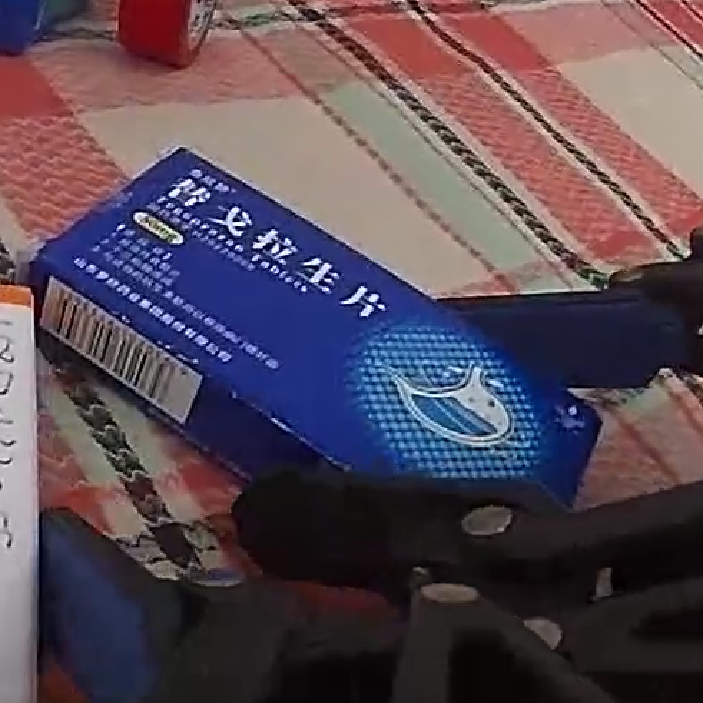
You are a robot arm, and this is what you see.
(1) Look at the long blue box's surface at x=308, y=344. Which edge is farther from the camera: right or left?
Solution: the right edge
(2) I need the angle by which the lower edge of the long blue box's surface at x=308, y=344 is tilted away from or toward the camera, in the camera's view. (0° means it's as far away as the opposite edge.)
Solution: toward the camera by 47°
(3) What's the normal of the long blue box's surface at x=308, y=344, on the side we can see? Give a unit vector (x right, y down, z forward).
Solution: x=0.34, y=-0.69, z=-0.63
